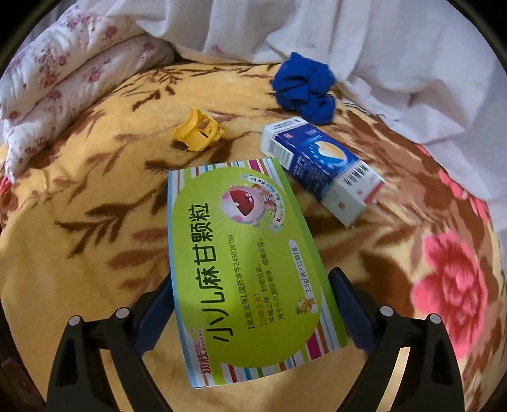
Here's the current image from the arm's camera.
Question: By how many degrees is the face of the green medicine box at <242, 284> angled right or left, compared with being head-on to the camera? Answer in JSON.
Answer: {"direction": "right", "degrees": 4}

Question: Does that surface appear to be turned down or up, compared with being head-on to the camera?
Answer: up

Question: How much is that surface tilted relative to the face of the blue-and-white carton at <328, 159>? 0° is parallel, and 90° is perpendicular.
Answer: 4 deg

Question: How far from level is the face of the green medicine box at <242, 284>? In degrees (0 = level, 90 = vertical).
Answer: 5 deg

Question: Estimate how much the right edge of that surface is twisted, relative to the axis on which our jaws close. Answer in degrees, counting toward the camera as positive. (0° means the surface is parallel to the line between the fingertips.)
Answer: -7

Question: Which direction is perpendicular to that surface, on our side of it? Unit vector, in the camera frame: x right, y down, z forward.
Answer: [0.12, -0.59, -0.80]

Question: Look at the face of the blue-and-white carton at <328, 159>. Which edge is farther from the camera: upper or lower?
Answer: the upper edge

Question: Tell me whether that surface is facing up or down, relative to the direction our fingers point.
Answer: up

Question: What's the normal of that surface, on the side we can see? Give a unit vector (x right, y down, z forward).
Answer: [0.05, -0.56, -0.82]

